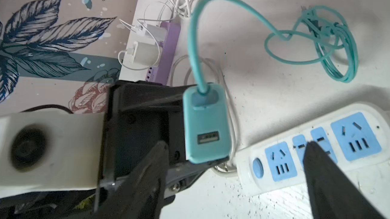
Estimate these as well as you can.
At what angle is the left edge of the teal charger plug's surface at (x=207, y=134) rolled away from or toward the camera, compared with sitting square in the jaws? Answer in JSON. {"direction": "toward", "degrees": 9}
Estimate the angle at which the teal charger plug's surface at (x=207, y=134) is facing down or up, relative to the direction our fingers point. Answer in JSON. {"direction": "up", "degrees": 43}
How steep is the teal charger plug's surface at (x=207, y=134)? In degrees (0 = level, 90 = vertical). 51 deg
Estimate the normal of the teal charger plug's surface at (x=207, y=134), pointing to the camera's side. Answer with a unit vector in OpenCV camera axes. [-0.03, 0.04, -1.00]
